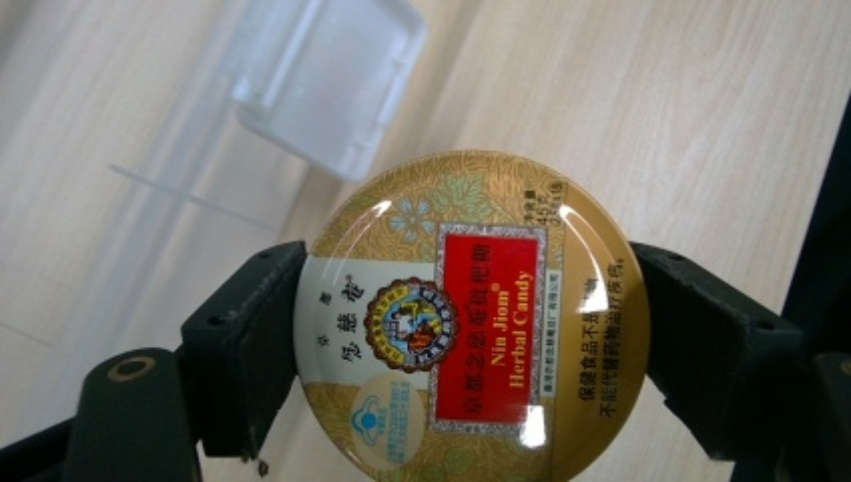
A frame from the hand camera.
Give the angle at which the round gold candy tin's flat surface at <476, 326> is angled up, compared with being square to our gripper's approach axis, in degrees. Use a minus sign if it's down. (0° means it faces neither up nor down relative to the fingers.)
18
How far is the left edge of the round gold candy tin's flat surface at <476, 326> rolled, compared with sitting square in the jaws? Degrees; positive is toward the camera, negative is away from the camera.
-2
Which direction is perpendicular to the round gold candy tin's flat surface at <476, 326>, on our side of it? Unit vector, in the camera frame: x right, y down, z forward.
[-0.04, -0.01, -1.00]
